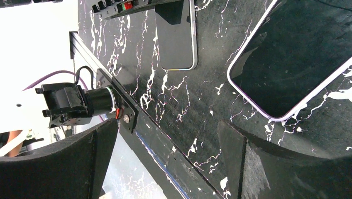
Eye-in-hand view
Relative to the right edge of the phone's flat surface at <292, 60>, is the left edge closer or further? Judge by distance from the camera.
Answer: further
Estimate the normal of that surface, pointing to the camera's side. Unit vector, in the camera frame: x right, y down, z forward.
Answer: [-0.73, 0.18, -0.66]
